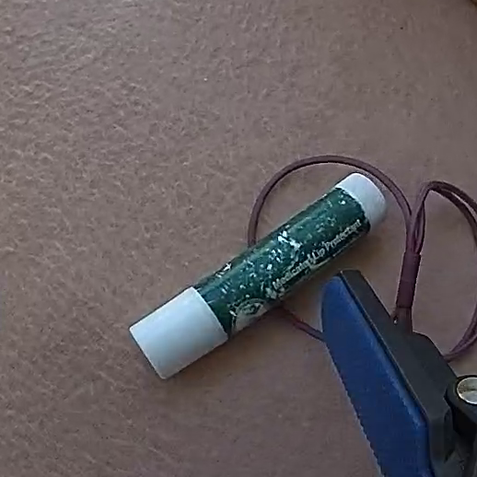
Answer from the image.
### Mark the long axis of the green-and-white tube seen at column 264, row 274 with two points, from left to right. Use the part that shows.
column 145, row 356 and column 378, row 186

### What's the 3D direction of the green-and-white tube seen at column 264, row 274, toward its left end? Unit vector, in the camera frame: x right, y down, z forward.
[-0.80, 0.55, -0.24]

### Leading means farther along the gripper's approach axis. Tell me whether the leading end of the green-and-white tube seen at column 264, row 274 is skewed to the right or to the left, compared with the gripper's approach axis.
to the right

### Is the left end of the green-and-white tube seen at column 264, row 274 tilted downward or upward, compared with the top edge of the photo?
downward

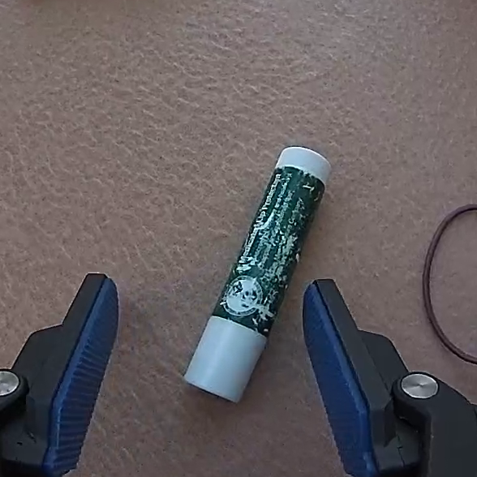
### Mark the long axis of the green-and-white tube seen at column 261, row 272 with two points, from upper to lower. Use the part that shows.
column 307, row 149 and column 211, row 393

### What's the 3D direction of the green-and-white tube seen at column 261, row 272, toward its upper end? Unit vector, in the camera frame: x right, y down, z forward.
[0.37, -0.89, 0.26]

